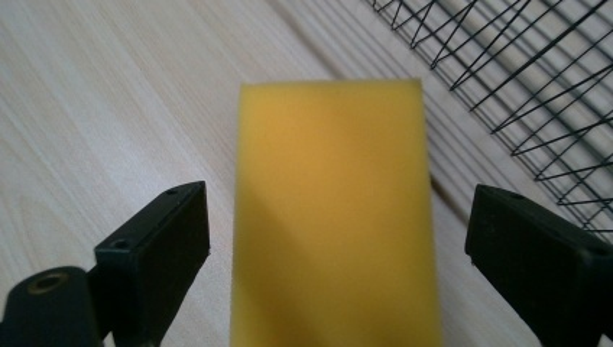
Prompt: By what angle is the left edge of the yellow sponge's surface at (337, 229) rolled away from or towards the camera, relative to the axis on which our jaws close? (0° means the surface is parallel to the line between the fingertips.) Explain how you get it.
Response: Normal (right, down, forward): x=-0.03, y=-0.17, z=-0.99
Line between the fingertips: x=1.00, y=0.01, z=0.01
Result: 2° away from the camera.

